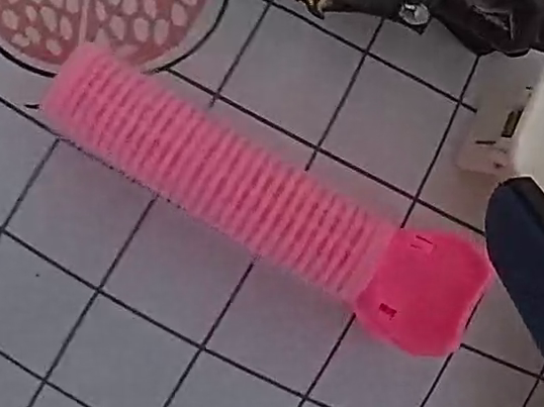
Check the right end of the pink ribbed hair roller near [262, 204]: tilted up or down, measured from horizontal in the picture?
down
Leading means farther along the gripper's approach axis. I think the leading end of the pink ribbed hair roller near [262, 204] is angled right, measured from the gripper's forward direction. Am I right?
no
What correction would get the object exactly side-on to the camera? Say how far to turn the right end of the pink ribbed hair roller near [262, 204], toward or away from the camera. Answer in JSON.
{"turn": "away", "degrees": 2}
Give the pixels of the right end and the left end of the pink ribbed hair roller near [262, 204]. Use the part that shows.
[472, 321] and [59, 71]
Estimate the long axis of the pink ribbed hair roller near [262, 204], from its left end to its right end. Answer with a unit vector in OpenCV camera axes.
[0.85, 0.52, -0.01]
